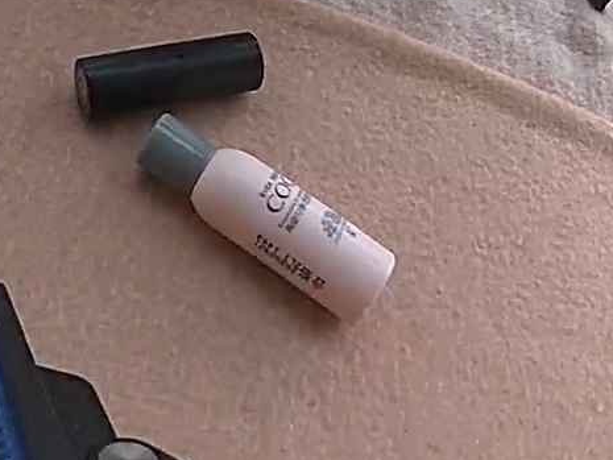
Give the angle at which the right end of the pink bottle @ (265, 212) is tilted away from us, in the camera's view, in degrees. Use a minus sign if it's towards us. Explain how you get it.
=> Ends: right (379, 293); left (149, 134)
Axis, left to right (right, down, forward): [0.83, 0.55, 0.00]
Result: -3
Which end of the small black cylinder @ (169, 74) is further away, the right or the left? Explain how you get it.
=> Ends: right (262, 58); left (75, 90)
Axis, left to right (right, down, forward): [0.87, -0.19, 0.46]
Result: Right.
